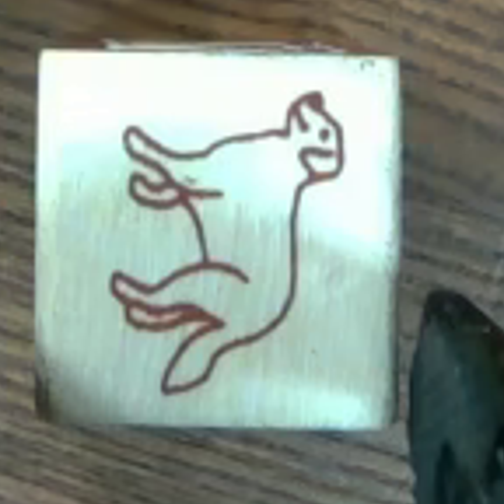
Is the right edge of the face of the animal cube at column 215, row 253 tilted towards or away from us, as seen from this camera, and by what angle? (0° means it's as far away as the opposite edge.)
Away by 3 deg.
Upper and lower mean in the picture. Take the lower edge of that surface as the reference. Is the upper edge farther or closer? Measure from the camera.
Closer.
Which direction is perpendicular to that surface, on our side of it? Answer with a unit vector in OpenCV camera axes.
(0.08, 0.21, -0.97)
